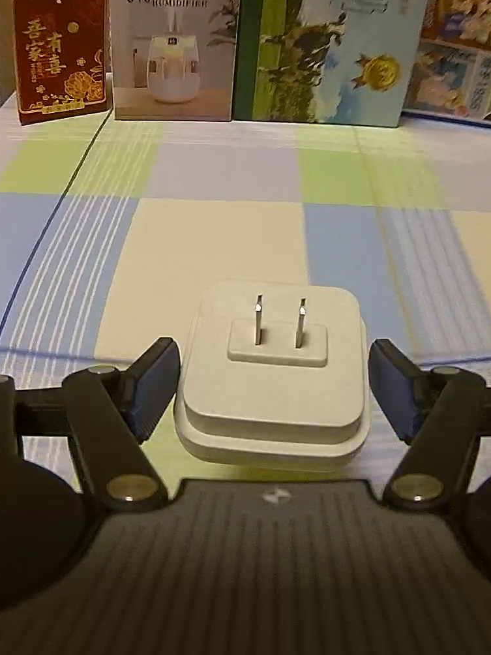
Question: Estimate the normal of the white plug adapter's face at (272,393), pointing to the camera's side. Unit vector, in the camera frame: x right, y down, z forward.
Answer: x=-0.02, y=-0.58, z=-0.81

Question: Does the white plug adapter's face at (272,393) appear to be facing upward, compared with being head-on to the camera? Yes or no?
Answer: yes

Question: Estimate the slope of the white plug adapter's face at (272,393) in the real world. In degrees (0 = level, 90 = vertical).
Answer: 5°

